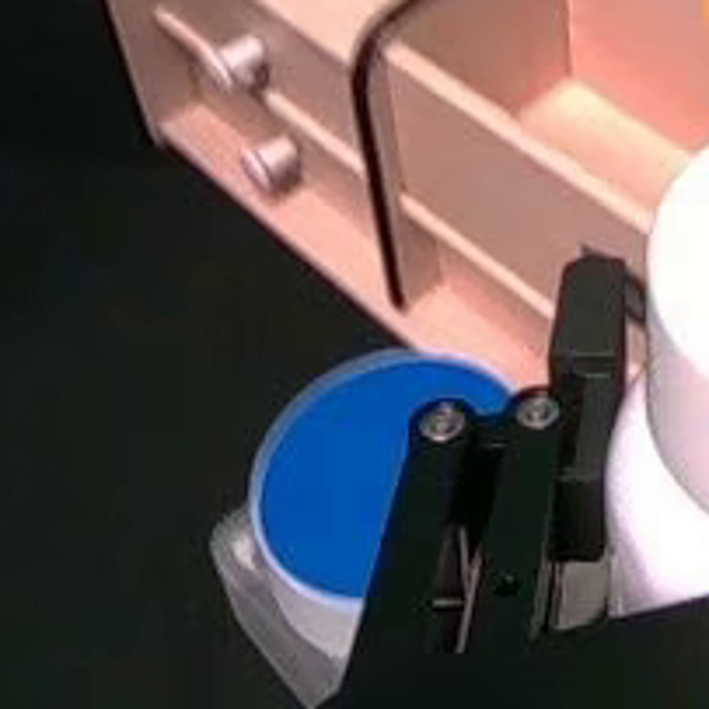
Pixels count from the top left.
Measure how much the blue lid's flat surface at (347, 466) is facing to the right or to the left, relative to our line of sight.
9 degrees to the left
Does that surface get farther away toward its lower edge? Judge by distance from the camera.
No
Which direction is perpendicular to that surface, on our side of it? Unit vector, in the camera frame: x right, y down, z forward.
x=-0.13, y=-0.61, z=-0.78
